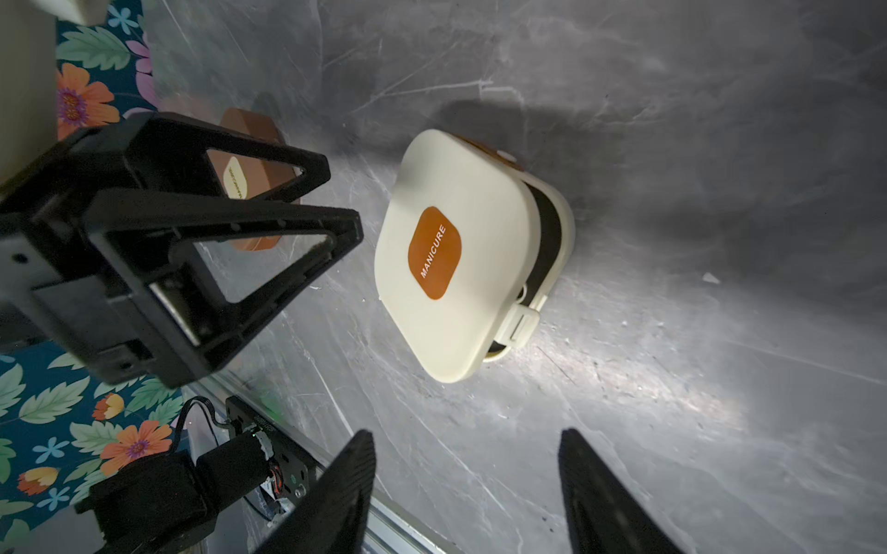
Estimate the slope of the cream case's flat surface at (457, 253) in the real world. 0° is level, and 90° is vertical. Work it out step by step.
Normal (right, down, forward): [-0.69, 0.02, -0.73]
Up: [-0.56, 0.17, -0.81]
Result: 12 degrees
